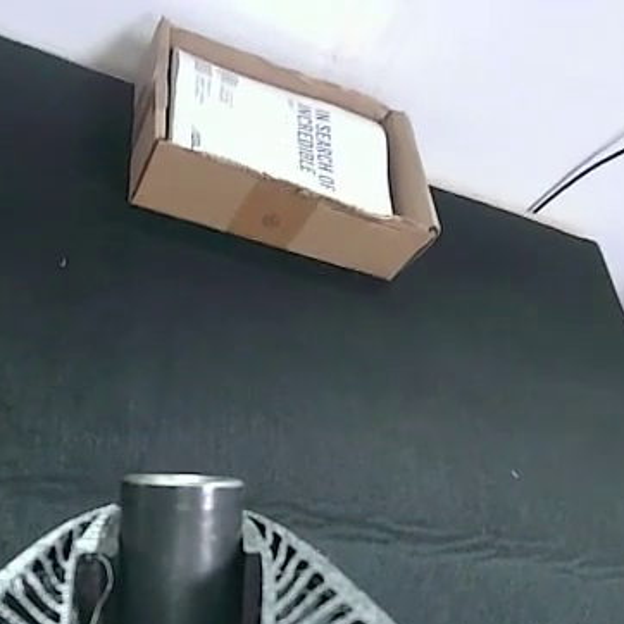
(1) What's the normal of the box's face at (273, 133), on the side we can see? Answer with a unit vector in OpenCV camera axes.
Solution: x=0.49, y=-0.57, z=-0.66
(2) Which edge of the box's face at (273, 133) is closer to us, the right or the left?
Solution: the left edge
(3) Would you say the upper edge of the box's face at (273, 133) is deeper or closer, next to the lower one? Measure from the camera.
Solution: deeper
